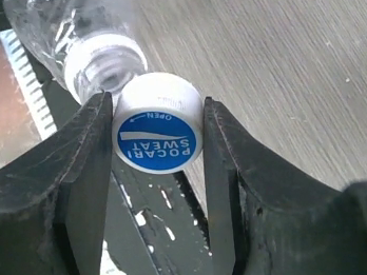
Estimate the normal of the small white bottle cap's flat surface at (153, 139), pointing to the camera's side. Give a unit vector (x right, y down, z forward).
x=-0.02, y=0.62, z=-0.78
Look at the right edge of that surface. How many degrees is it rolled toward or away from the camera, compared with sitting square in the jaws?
3° toward the camera
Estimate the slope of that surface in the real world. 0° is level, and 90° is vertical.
37°
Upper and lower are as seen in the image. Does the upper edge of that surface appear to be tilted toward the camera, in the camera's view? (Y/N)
Y
